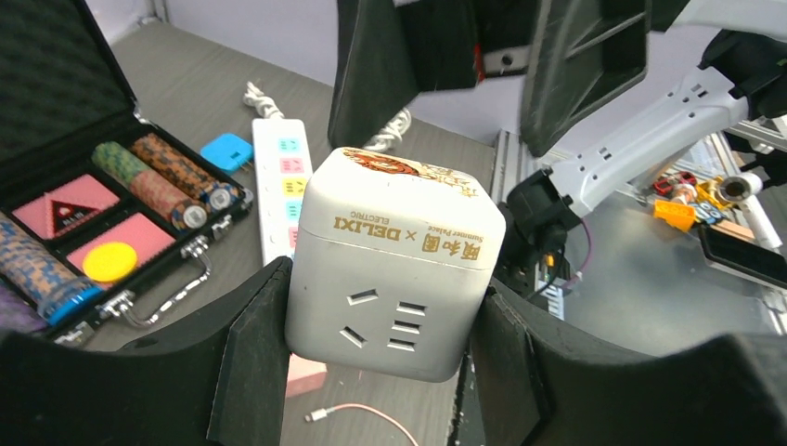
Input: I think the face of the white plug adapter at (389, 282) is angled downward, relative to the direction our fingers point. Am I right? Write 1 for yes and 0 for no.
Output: 0
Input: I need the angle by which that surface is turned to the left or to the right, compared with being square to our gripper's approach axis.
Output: left by 1 deg
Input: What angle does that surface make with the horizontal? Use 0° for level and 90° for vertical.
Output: 61 deg
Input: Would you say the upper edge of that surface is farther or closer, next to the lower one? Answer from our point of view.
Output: closer
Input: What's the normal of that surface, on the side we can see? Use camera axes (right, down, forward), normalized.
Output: [-0.01, 0.36, -0.93]
